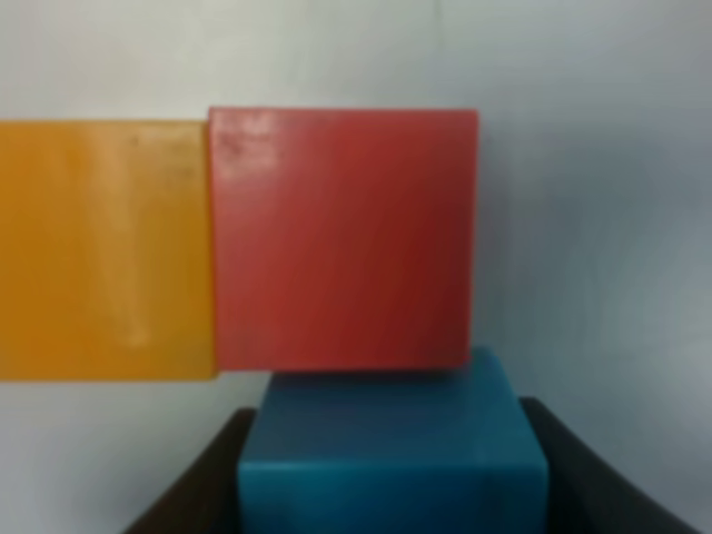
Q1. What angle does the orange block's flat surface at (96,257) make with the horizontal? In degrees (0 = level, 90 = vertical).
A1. 2°.

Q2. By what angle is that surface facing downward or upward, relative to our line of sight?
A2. 11° down.

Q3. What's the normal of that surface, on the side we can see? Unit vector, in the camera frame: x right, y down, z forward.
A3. (0.03, 0.20, -0.98)

